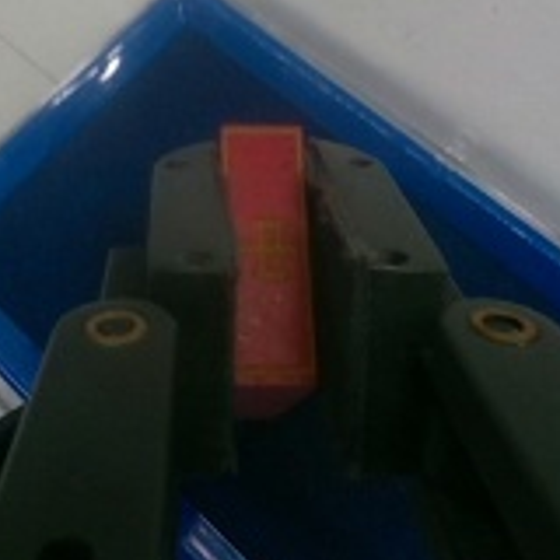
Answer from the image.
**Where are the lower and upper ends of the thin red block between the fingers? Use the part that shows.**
column 277, row 415 and column 269, row 123

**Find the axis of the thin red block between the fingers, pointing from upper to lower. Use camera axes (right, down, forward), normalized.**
[0.02, 0.95, -0.33]

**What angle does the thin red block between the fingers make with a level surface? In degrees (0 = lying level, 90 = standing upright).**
5 degrees.

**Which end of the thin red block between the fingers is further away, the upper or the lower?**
The upper end.

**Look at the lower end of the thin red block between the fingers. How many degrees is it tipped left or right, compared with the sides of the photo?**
1 degree right.

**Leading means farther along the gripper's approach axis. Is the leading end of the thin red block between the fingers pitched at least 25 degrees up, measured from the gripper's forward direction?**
Yes.

